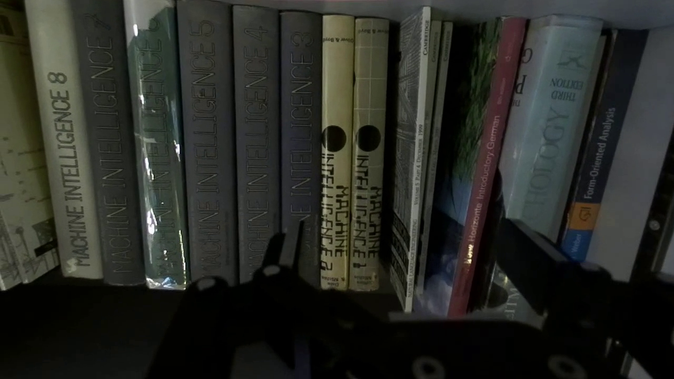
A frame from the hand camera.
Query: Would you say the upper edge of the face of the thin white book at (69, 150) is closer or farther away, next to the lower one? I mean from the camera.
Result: closer
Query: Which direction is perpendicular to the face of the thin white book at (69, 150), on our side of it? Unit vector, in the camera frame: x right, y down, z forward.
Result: (0.00, 0.27, -0.96)
